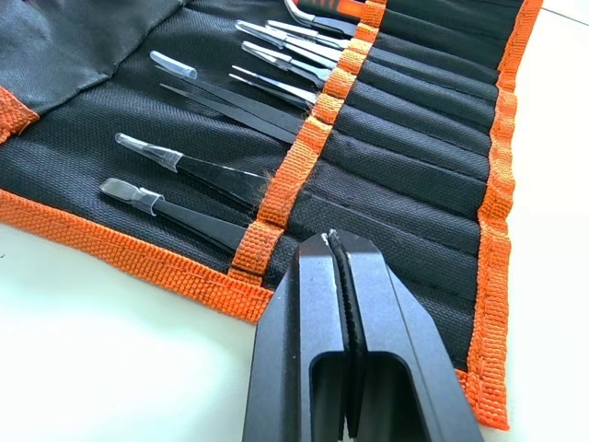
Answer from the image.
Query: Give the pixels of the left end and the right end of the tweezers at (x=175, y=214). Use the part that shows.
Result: (x=102, y=182) and (x=240, y=242)
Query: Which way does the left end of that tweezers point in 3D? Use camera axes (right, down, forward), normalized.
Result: x=-0.92, y=-0.38, z=0.11
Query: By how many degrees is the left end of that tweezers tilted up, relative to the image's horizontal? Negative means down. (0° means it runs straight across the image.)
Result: 23
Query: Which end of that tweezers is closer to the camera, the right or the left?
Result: Right
